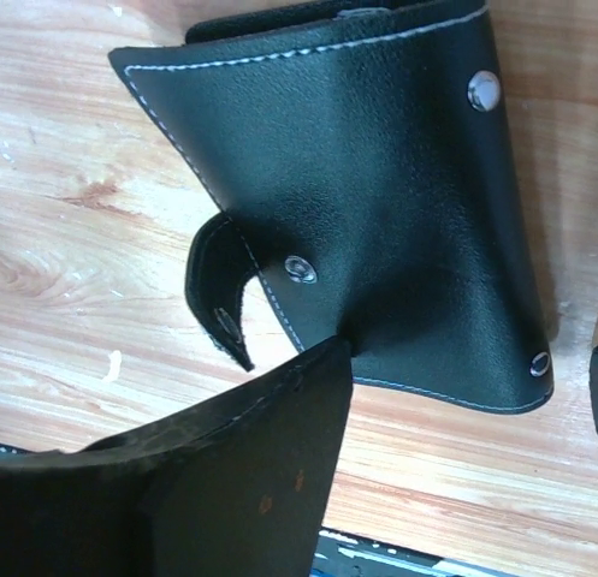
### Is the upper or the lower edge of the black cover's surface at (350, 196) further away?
The lower edge.

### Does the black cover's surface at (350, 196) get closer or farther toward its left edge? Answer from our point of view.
Farther.

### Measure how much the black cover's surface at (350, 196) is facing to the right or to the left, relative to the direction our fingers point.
To the left by 14°.

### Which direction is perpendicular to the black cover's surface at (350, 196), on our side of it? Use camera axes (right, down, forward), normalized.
[-0.48, 0.67, -0.57]

